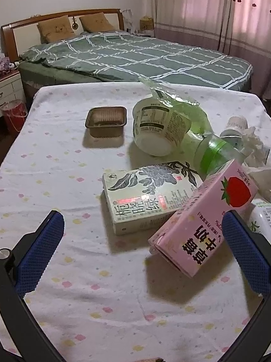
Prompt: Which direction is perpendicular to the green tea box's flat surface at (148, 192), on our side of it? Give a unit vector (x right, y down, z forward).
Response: (0.04, -0.64, -0.77)

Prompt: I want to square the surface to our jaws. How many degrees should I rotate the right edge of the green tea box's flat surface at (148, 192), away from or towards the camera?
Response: turn it towards the camera by 2 degrees

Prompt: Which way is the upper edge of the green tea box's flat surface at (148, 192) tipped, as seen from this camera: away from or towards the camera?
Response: away

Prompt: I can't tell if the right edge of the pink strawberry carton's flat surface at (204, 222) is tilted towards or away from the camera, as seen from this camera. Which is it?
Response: away

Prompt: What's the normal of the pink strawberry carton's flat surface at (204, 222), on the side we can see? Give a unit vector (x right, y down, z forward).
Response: (0.13, -0.20, -0.97)

